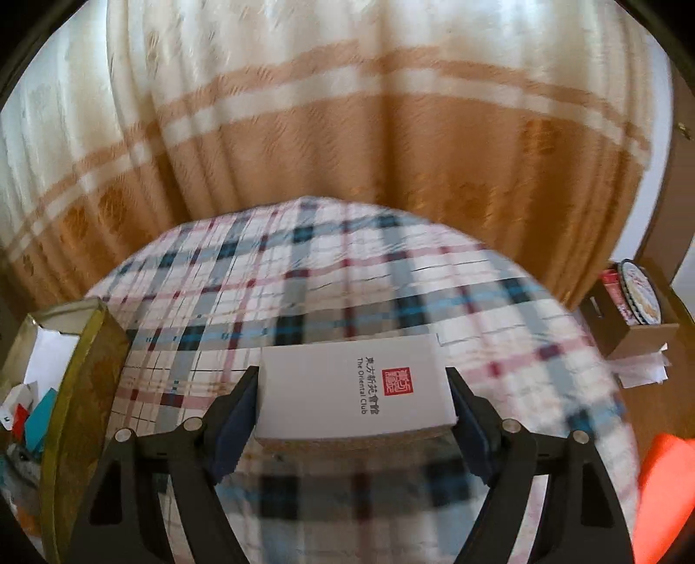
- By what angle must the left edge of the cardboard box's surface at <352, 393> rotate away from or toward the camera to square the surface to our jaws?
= Turn it toward the camera by 4°
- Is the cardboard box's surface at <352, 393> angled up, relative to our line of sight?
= Yes
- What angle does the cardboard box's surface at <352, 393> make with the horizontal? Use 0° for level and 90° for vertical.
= 5°
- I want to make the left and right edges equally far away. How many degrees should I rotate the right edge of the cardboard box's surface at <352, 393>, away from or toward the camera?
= Turn it away from the camera by 4°
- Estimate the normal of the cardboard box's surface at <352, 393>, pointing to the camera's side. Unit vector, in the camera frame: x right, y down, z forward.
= (-0.08, -0.67, -0.74)
